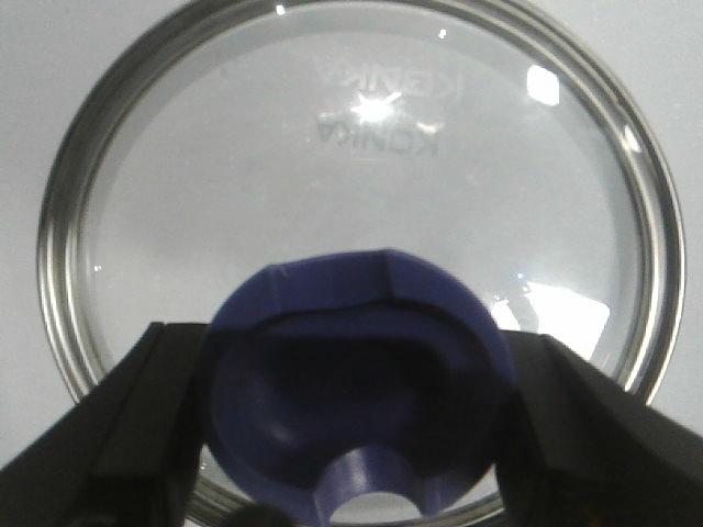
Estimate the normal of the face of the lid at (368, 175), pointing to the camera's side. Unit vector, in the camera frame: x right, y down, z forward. [-0.02, 0.28, -0.96]
